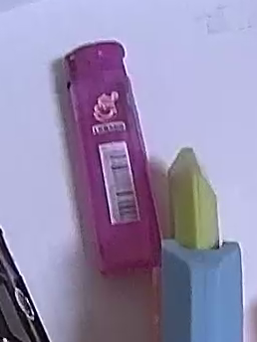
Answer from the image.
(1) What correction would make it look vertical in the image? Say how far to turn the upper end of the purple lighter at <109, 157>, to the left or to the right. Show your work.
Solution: Ends: upper <88, 43>; lower <128, 272>
Result: Turn it right by 10°.
